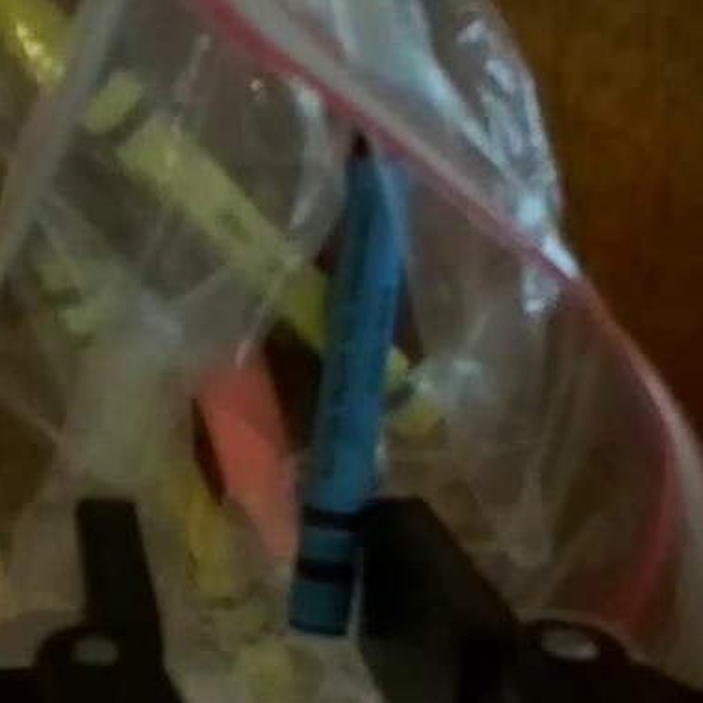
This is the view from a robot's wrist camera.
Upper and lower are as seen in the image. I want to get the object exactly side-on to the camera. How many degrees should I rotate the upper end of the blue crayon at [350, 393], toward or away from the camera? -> 0°
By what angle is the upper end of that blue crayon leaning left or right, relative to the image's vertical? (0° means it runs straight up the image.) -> Right by 8°
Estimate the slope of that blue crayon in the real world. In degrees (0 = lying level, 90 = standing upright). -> 19°
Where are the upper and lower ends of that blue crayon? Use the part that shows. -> [385, 149] and [317, 633]
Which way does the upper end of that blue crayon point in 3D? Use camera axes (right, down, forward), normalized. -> [0.13, -0.99, 0.02]
